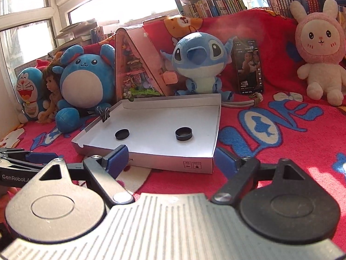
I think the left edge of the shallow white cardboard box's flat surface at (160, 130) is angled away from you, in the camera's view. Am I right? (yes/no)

Yes.

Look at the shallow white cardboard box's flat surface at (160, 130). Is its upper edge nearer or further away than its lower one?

Further away.

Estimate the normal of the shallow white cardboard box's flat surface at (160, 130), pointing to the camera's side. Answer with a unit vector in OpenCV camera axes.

[-0.18, -0.81, -0.55]

